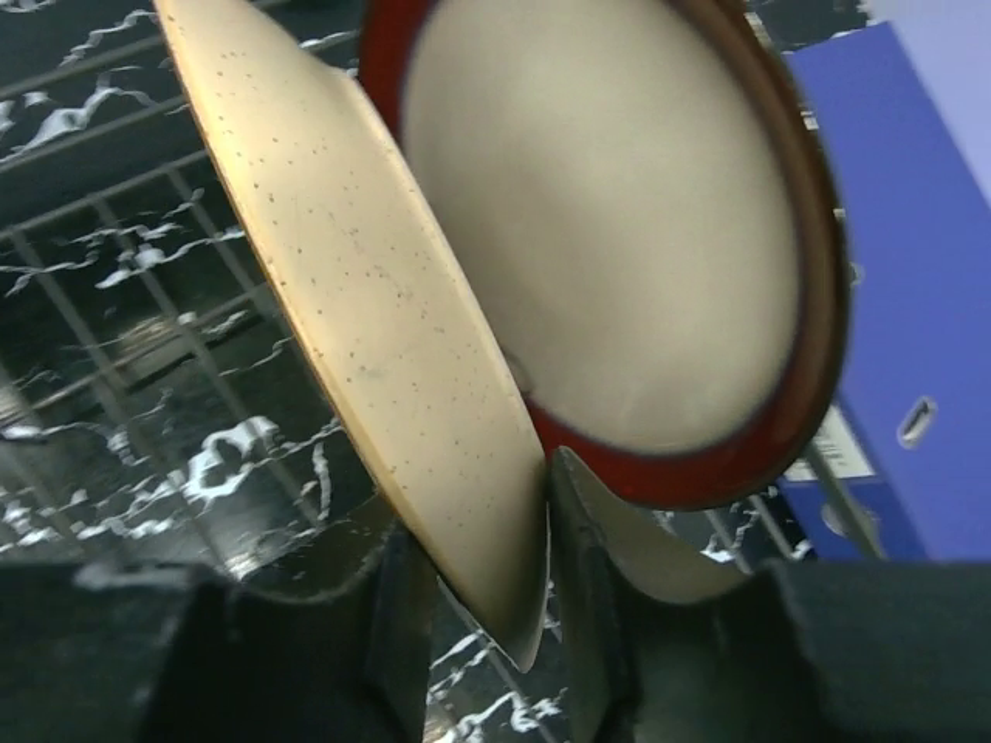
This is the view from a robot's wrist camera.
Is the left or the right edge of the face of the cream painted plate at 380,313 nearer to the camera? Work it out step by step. Normal (right, down, forward): [0.77, -0.21, -0.60]
Result: left
